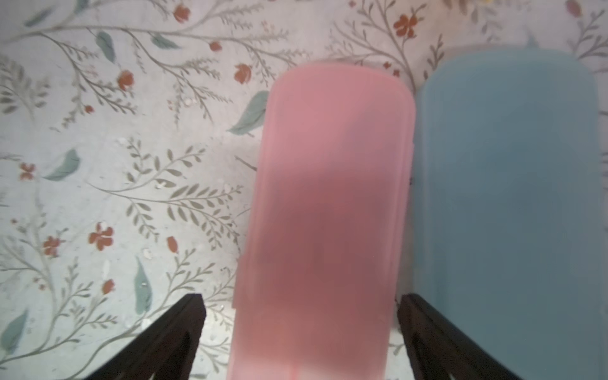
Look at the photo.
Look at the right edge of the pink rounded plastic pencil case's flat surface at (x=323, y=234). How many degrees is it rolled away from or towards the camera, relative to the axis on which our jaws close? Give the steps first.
Normal (right, down, forward): [-0.11, -0.04, -0.99]
Line between the fingertips: [1.00, 0.01, 0.01]
Result: 7° towards

